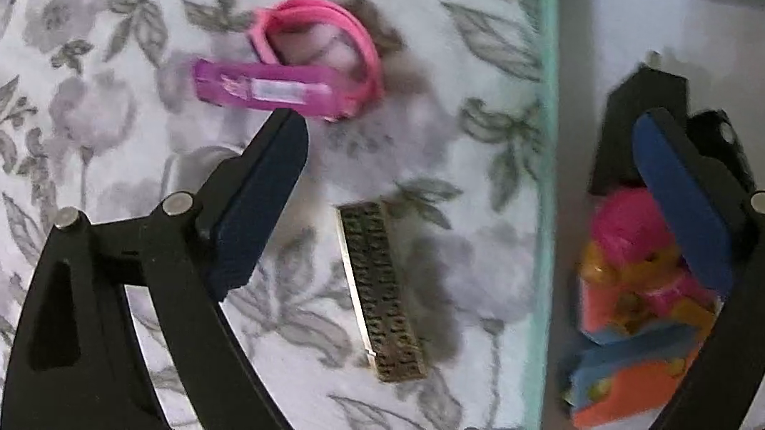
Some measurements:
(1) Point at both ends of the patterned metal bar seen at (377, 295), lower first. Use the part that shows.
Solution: (401, 383) and (358, 203)
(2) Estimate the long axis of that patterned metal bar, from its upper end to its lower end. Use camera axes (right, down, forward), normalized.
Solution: (0.17, 0.99, -0.02)
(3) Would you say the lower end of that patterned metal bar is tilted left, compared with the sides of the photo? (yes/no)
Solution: No
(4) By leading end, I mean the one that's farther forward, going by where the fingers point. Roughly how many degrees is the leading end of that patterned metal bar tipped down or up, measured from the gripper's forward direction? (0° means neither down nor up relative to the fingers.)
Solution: Up by 46 deg
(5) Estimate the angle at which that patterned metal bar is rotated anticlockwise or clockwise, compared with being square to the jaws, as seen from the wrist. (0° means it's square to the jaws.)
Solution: Anticlockwise by 17 deg
